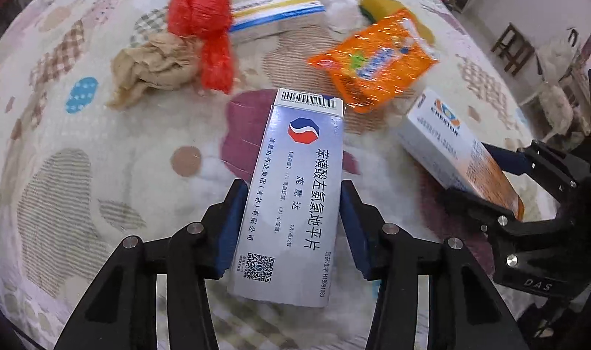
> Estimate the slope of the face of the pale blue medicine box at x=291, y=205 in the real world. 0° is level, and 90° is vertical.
2°
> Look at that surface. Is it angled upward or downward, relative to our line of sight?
upward
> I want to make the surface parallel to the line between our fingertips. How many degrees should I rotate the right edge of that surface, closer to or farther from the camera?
turn it 7° closer to the camera
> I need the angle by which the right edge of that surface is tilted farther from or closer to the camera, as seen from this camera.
9° farther from the camera
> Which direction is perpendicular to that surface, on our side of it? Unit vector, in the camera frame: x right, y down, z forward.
[0.16, -0.37, -0.91]
